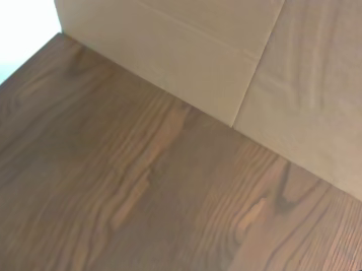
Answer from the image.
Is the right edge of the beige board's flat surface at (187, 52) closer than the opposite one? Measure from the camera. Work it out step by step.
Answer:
Normal (right, down, forward): x=-0.54, y=0.69, z=-0.47
Result: yes
